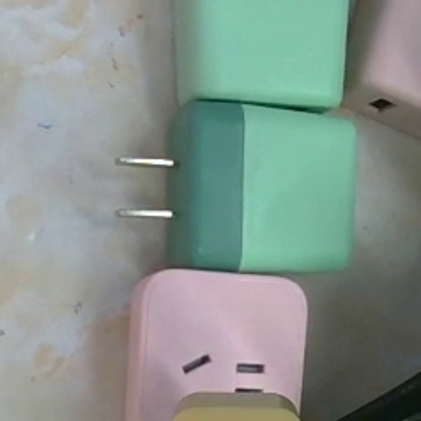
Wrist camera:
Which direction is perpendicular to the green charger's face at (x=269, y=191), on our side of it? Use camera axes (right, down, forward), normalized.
x=0.29, y=-0.09, z=-0.95
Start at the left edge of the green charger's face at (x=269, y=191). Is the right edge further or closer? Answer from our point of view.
Further
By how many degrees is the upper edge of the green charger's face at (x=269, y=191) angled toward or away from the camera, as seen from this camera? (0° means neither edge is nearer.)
7 deg away from the camera
